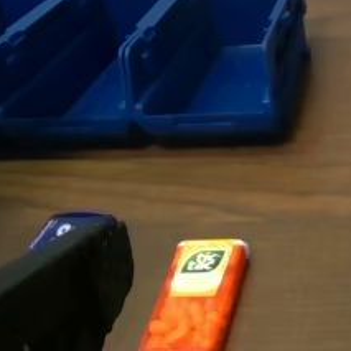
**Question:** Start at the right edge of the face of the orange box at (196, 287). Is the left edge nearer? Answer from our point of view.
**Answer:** No.

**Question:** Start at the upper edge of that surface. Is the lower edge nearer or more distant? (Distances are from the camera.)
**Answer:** Nearer.

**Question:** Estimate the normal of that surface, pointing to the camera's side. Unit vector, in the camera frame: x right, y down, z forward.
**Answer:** (-0.31, -0.72, -0.62)

